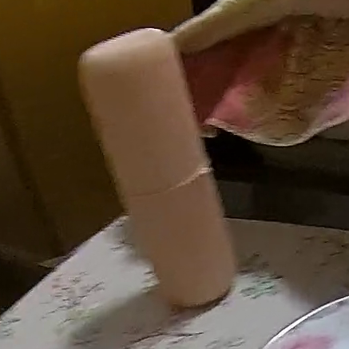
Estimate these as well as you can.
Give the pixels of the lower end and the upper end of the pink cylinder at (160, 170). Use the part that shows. (203, 307) and (123, 34)
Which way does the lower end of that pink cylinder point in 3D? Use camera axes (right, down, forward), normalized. x=0.27, y=0.89, z=0.37
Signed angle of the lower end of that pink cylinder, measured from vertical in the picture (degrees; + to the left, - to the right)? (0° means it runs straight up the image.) -16
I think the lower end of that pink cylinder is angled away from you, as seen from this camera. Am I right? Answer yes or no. yes
